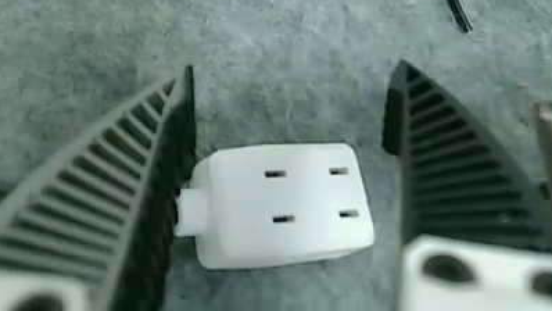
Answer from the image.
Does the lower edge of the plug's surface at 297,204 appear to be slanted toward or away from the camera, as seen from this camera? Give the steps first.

Normal (right, down, forward): [0.49, -0.29, -0.82]
Result: toward

